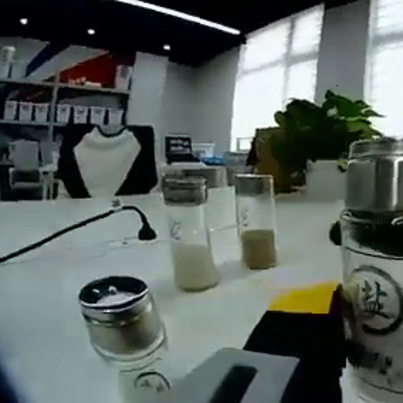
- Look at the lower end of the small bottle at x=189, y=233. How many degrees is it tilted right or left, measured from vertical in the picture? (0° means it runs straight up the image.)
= right by 8°
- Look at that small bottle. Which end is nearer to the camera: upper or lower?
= upper
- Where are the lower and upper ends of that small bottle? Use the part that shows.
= x=200, y=290 and x=184, y=176
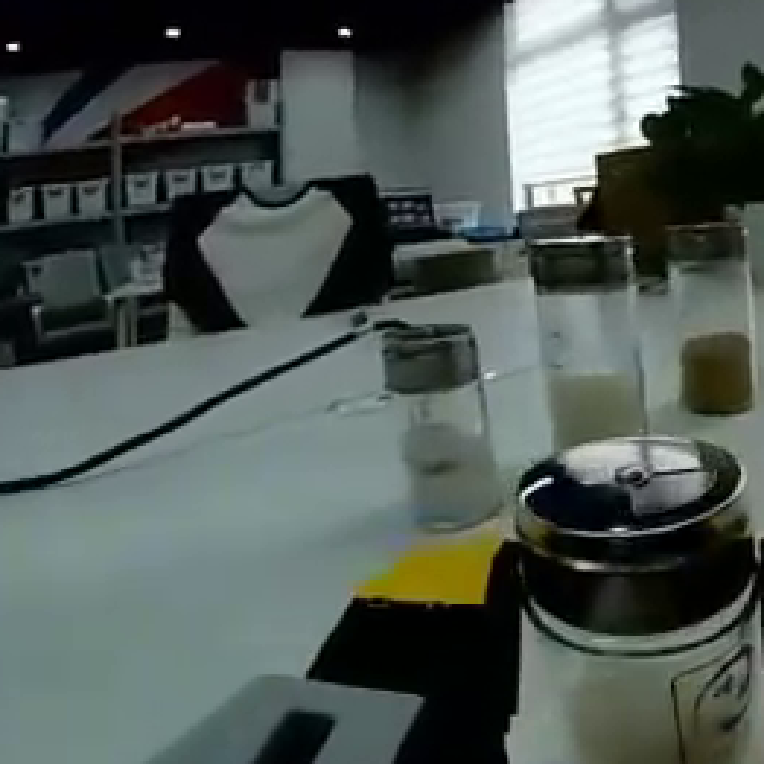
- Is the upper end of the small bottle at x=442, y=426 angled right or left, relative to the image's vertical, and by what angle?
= left by 12°
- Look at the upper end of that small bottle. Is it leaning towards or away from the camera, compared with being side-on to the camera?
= towards
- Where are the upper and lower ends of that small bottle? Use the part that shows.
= x=423, y=324 and x=465, y=527
